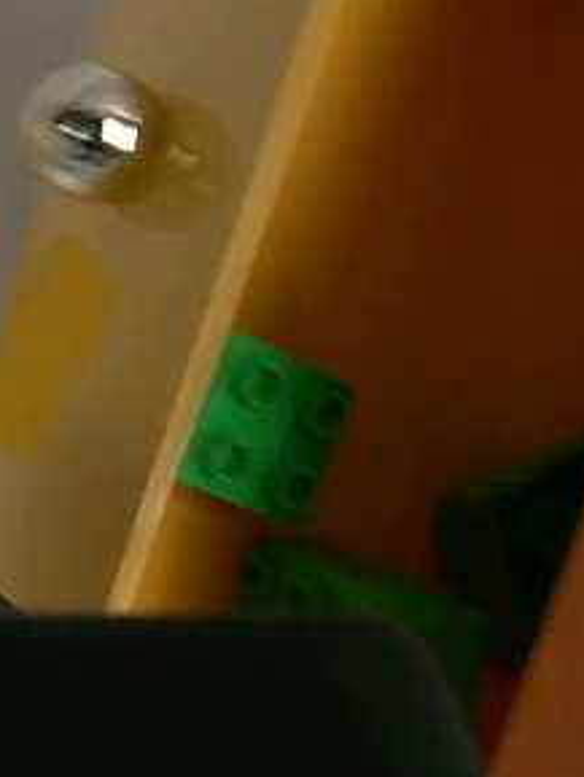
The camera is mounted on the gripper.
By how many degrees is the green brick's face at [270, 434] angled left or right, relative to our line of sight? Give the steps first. Normal (right, down, forward): (0.59, 0.14, -0.79)
Result: 36° right
